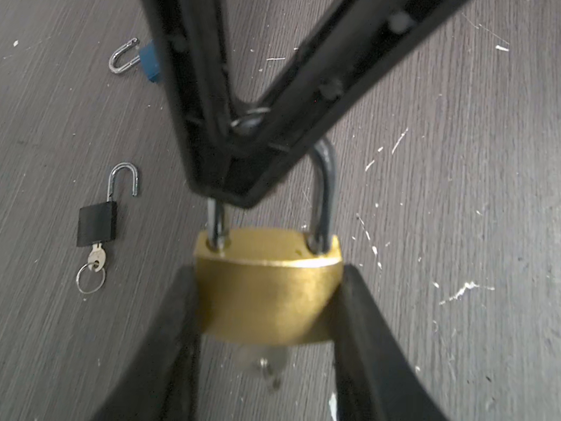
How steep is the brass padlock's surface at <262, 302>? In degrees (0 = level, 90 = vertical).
43°
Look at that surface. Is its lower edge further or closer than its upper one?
further
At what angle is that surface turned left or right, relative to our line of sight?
left by 4°
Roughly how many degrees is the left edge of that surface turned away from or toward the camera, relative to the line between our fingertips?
away by 3°
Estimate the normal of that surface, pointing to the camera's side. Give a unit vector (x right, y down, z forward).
[-0.01, 0.57, -0.82]
